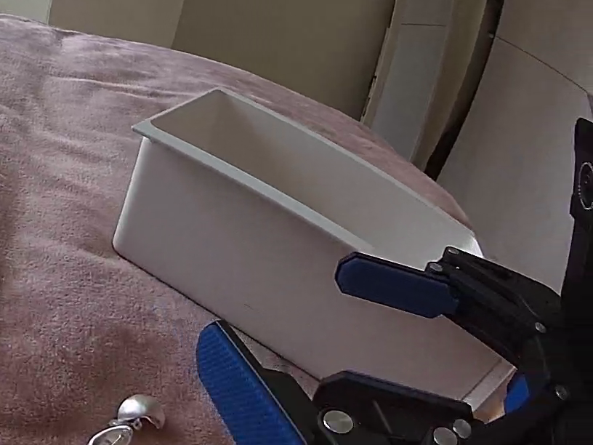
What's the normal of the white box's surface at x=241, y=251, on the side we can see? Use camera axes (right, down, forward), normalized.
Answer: (-0.18, 0.44, -0.88)
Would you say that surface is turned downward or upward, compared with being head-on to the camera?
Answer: down
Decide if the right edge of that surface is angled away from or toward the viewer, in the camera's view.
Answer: toward
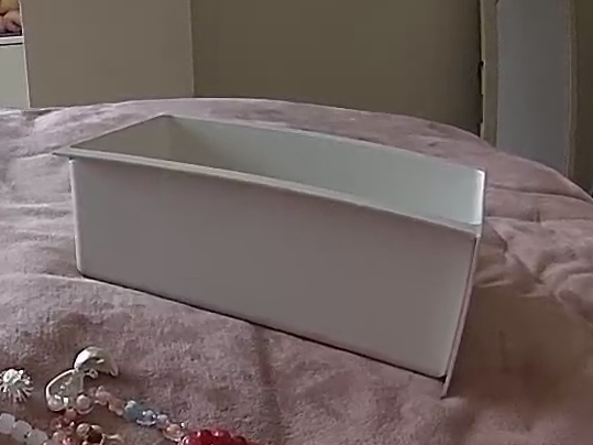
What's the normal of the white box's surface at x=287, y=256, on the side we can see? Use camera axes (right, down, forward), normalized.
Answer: (-0.32, 0.39, -0.86)
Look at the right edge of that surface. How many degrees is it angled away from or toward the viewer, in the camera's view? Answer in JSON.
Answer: {"direction": "toward", "degrees": 22}
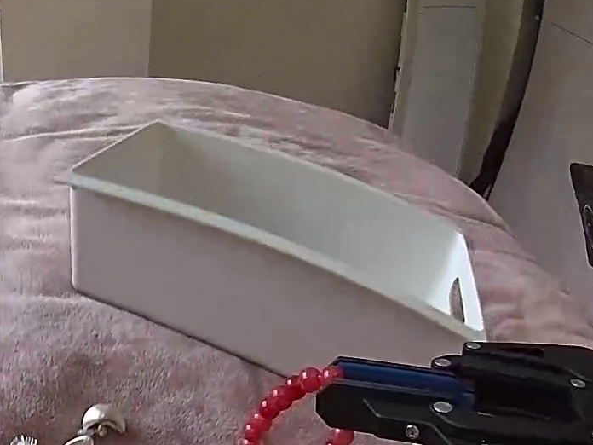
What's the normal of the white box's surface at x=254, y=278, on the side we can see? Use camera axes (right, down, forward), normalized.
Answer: (-0.23, 0.46, -0.86)
